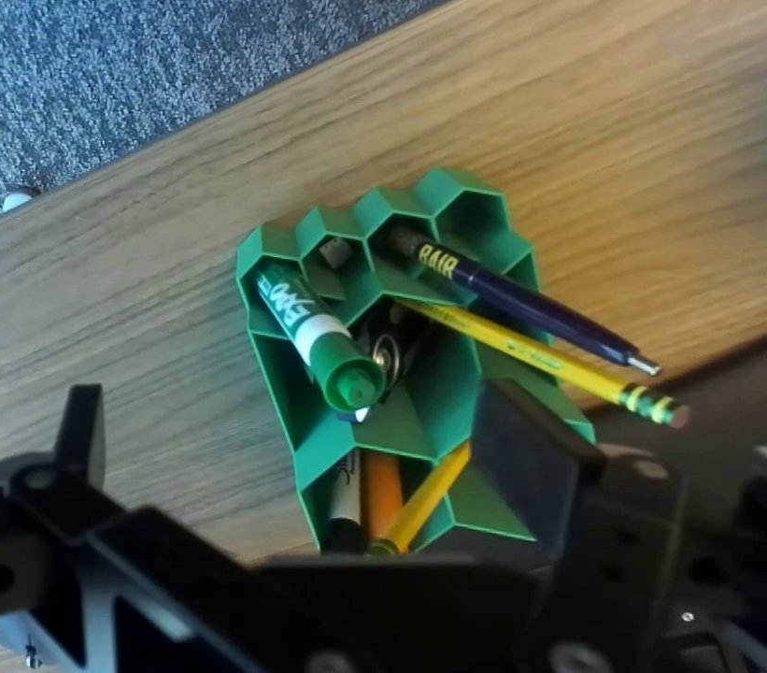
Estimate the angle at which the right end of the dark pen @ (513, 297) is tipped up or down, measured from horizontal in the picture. 27 deg down
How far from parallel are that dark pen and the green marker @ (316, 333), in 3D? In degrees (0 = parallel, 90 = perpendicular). 15 deg
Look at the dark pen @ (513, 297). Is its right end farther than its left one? Nope
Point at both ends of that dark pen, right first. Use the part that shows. (659, 372) and (387, 232)
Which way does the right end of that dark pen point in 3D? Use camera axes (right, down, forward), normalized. [0.60, 0.45, -0.66]
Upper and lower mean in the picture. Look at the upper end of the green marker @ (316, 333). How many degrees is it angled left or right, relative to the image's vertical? 35 deg left
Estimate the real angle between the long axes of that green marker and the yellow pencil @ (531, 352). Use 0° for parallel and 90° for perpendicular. 15 deg
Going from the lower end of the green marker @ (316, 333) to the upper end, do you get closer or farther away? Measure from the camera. Farther away
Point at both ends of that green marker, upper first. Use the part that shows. (266, 261) and (367, 407)
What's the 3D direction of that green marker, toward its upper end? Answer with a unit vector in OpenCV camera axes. [-0.38, -0.45, 0.80]
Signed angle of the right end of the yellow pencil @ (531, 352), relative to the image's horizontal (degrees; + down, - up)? 24
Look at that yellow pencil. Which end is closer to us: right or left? Right
